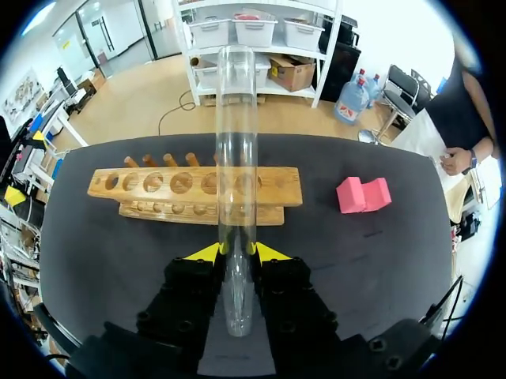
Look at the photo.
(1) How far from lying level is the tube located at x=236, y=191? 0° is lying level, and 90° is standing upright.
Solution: 30°.
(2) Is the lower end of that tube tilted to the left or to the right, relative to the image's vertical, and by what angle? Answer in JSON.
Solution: {"direction": "right", "degrees": 1}
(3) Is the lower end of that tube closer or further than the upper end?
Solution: Further.
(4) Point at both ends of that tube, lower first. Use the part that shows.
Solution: x=239, y=336 and x=236, y=46
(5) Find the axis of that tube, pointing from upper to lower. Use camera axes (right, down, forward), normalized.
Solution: [0.00, 0.99, 0.12]
